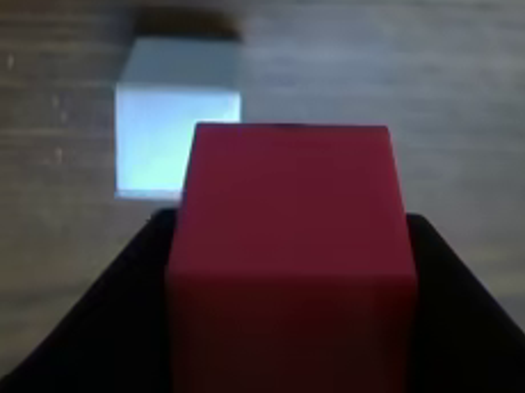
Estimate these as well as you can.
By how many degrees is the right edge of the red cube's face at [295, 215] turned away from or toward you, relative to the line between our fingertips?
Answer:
Away by 3 degrees.
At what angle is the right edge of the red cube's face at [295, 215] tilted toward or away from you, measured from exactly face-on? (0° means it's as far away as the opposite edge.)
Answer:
Away by 3 degrees.
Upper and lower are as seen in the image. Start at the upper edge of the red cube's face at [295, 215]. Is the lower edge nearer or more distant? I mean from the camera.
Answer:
Nearer.
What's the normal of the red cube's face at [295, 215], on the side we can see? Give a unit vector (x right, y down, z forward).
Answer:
x=0.02, y=-0.74, z=-0.67
